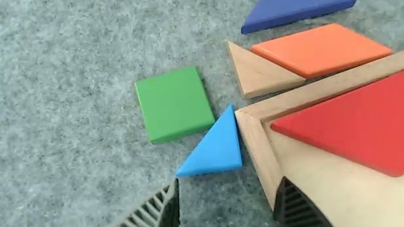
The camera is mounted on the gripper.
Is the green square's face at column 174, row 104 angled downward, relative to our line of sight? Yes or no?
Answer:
no
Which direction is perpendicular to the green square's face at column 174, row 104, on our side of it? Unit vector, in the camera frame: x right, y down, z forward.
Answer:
x=0.03, y=-0.34, z=-0.94
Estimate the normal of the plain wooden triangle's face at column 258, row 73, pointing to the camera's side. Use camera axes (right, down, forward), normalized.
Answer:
x=0.03, y=-0.44, z=-0.90
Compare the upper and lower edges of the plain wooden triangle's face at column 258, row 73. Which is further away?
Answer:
the upper edge
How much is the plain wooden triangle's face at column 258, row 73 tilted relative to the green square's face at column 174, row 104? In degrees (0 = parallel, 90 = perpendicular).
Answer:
6°
